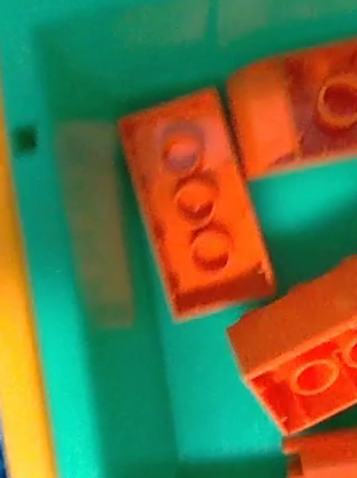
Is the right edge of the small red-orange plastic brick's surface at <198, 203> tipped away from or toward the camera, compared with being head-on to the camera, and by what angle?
6 degrees toward the camera.
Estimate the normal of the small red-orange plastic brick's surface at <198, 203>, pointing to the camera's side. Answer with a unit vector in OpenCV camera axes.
x=-0.13, y=0.06, z=-0.99
